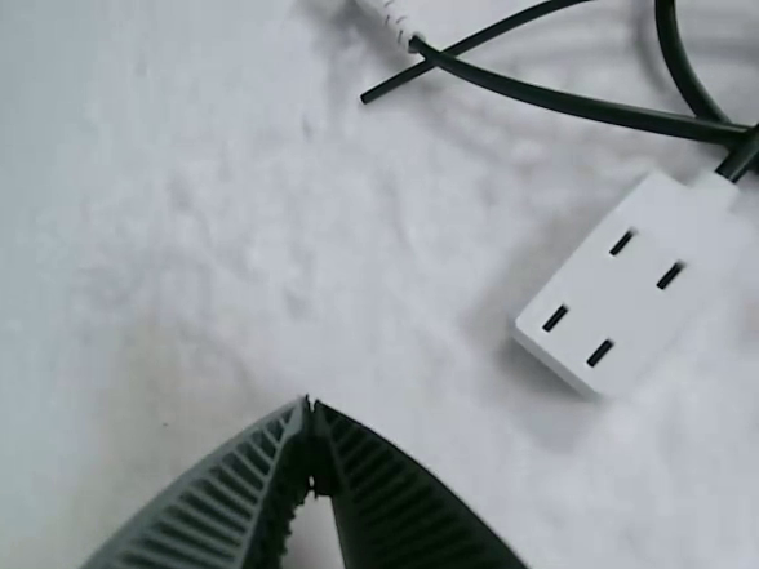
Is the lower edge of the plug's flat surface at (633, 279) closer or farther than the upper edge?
closer

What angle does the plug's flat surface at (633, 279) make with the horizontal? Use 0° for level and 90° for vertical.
4 degrees

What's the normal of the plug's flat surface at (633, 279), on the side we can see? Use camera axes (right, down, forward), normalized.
(-0.17, -0.17, -0.97)

